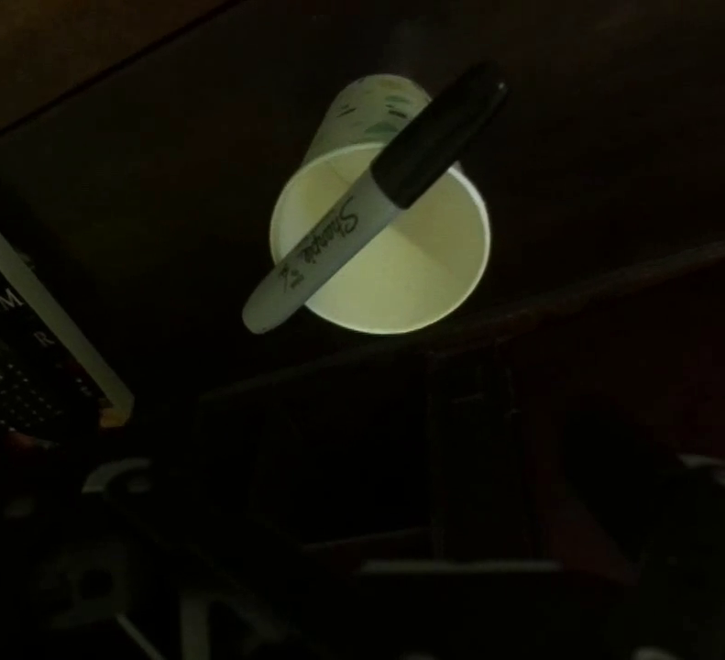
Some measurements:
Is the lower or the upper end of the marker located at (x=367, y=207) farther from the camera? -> Lower.
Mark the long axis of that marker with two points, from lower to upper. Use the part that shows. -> (x=248, y=327) and (x=501, y=70)
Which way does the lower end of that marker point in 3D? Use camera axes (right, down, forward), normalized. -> [-0.66, 0.58, 0.48]
